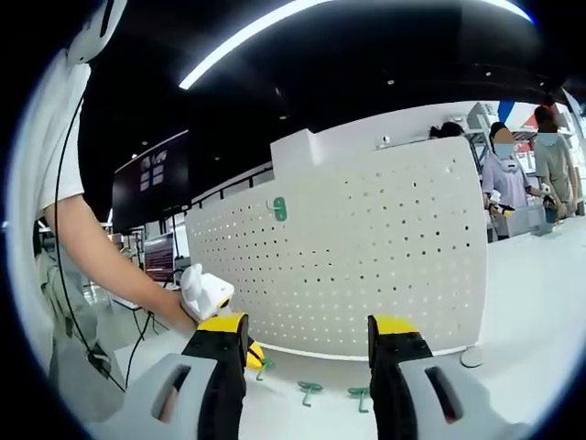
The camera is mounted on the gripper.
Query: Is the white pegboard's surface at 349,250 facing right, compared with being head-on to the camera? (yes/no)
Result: no
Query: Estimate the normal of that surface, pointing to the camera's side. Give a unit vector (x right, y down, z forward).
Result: [-0.49, 0.04, -0.87]
